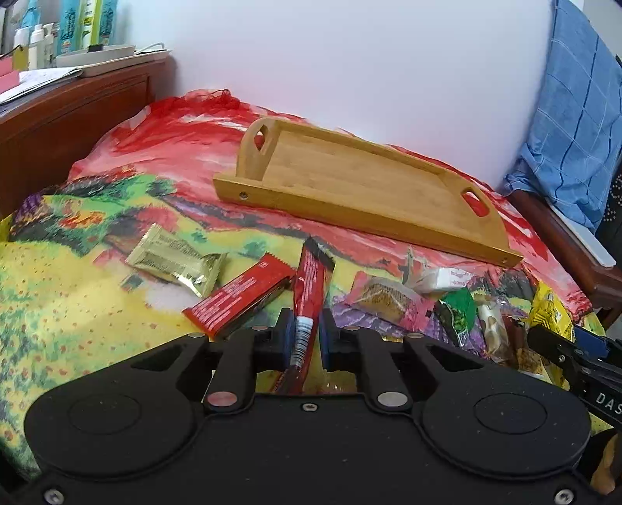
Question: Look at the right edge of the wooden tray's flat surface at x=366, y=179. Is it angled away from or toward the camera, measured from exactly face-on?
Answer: Away from the camera

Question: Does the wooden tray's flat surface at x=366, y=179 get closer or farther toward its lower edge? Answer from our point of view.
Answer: Closer

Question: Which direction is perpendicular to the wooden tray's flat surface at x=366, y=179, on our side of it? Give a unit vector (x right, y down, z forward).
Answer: x=0.25, y=-0.75, z=-0.61

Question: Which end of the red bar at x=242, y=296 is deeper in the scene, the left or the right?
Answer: The right end

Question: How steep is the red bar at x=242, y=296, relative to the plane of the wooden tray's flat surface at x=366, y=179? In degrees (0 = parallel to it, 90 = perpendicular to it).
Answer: 6°

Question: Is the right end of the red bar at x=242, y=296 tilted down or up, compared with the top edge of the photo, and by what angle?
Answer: Up by 39°

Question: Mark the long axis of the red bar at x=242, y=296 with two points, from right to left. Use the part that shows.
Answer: x=287, y=259 and x=197, y=332

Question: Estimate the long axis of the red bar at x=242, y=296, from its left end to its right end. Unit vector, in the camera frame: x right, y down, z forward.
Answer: x=0.58, y=-0.49, z=0.66

